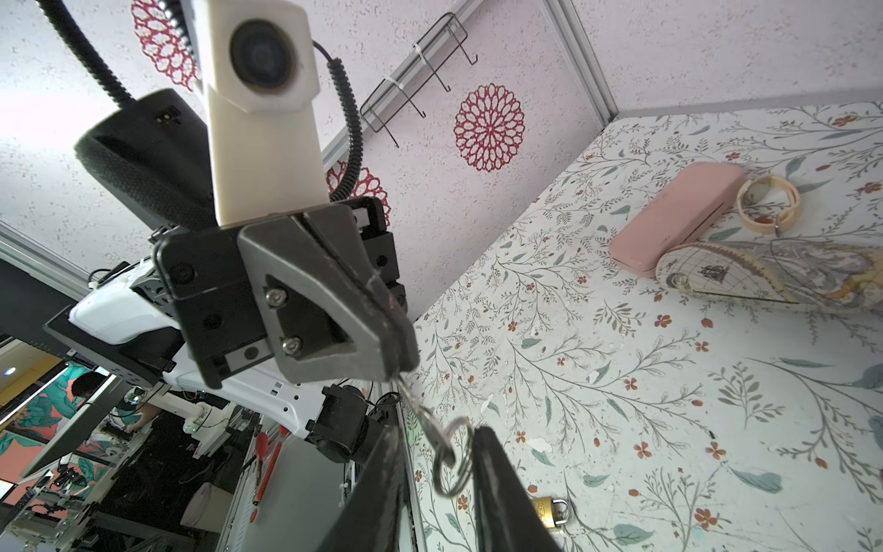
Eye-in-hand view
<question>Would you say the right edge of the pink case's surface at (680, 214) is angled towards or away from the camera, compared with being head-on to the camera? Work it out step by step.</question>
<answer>Normal (right, down, forward): x=-0.64, y=-0.59, z=-0.50
Result: Towards.</answer>
